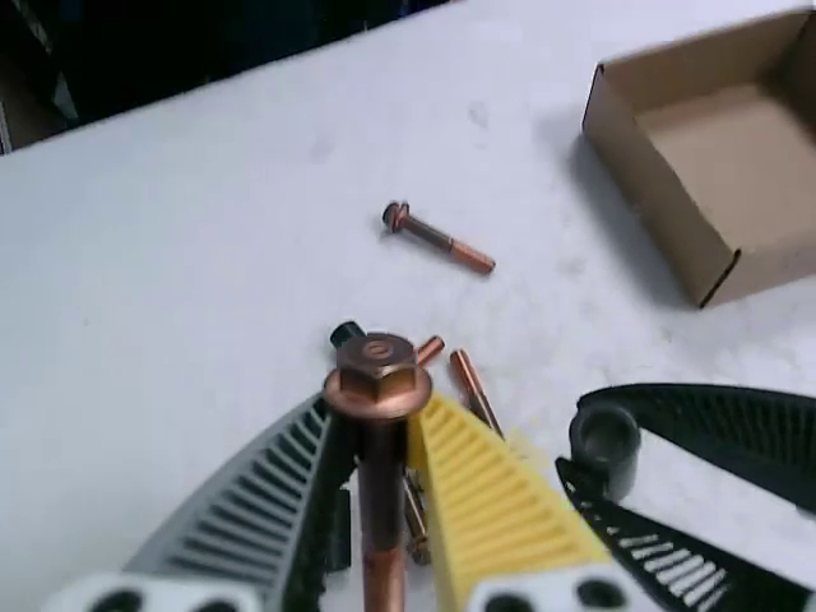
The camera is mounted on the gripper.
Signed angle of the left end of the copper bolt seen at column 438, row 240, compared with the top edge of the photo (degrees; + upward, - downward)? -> 29
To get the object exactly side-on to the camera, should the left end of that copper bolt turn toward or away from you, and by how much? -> turn it 16 deg toward me
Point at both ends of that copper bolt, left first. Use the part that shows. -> column 384, row 210 and column 493, row 269
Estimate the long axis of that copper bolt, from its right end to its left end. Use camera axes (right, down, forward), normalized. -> x=-0.83, y=-0.49, z=0.26
